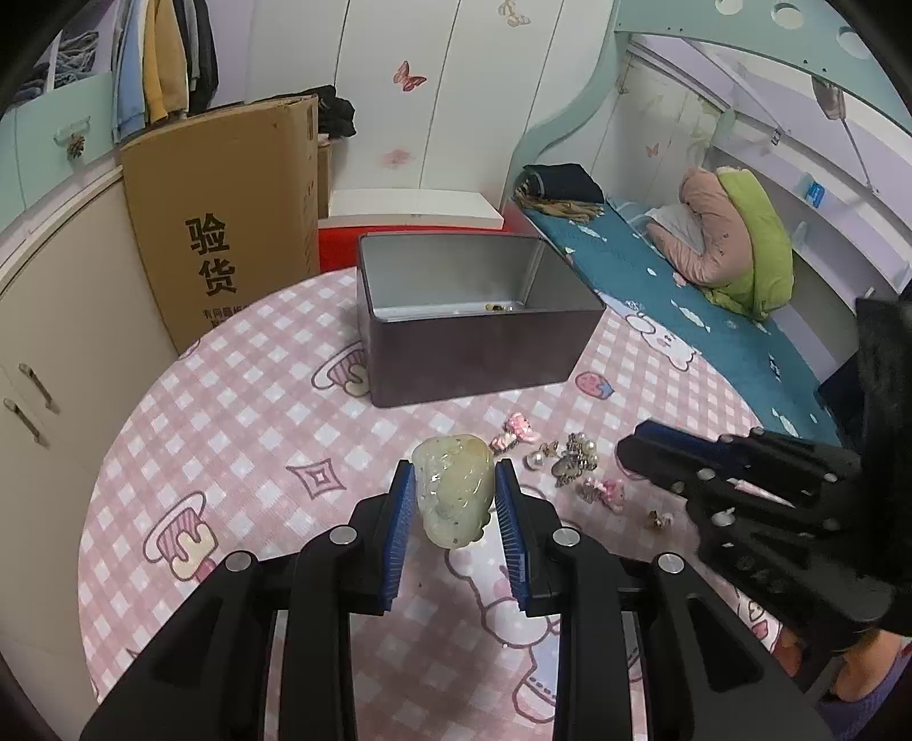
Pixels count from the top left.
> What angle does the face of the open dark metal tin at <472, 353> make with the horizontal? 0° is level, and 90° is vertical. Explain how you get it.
Normal (right, down, forward): (0.28, 0.74, -0.61)
Up: (0.16, -0.67, -0.72)
Result: 90 deg.
